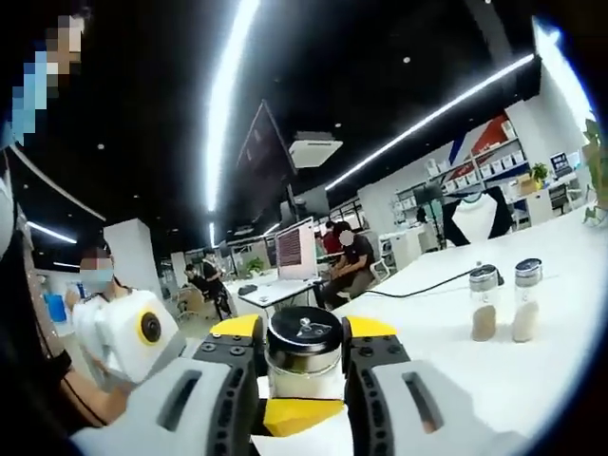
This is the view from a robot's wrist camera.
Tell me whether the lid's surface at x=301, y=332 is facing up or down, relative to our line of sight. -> Up.
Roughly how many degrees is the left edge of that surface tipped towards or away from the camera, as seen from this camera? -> 2° towards the camera.
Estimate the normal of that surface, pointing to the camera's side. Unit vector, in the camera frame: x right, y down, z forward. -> [0.03, -0.99, -0.17]
